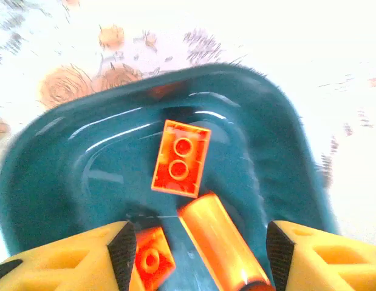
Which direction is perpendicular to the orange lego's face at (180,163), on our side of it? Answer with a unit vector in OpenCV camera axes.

[0.10, -0.03, -0.99]

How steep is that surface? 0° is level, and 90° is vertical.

2°.

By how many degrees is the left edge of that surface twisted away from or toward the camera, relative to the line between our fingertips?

Toward by 8°.

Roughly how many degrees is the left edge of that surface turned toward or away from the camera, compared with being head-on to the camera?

Toward by 4°.

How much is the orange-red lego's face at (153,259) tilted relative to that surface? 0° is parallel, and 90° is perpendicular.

36°.

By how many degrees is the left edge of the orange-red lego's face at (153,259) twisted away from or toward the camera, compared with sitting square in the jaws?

Toward by 42°.

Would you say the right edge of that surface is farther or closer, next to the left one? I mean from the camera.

Farther.

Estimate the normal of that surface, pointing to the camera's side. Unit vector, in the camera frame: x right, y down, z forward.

[0.63, -0.23, -0.74]

